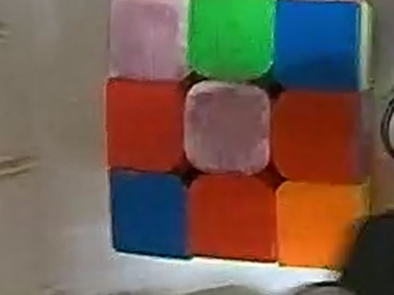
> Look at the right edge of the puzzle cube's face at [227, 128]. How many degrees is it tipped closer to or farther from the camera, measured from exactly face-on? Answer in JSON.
{"direction": "closer", "degrees": 15}
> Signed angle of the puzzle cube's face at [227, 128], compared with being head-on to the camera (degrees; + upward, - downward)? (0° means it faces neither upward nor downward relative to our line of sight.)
-4
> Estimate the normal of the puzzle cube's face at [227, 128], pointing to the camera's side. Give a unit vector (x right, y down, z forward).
[-0.29, 0.10, -0.95]
